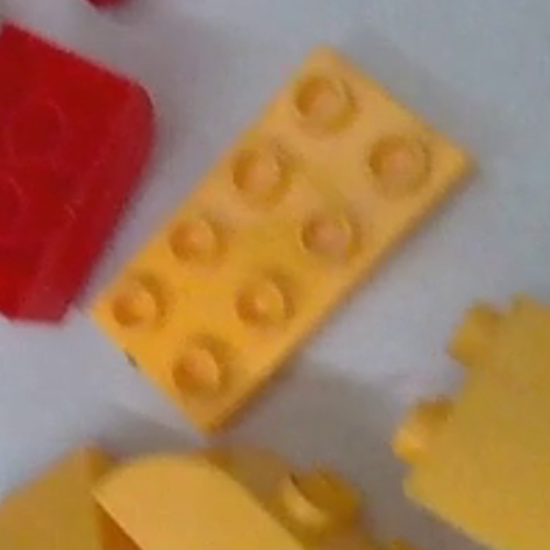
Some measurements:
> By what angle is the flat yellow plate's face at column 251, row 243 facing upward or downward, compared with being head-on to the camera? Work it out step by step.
Normal (right, down, forward): x=-0.28, y=-0.08, z=-0.96
Result: Up by 6 degrees
